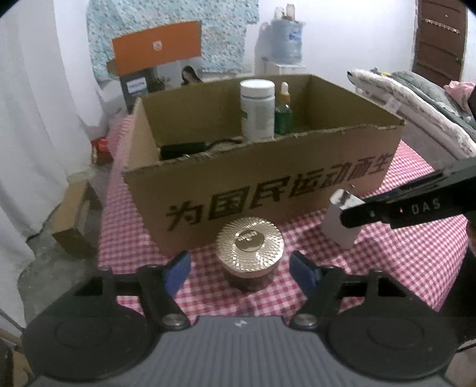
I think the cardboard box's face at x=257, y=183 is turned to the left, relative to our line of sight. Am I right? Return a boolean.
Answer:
false
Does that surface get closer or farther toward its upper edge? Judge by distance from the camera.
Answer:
closer
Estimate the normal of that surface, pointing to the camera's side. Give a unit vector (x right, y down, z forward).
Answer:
[0.32, 0.65, -0.69]
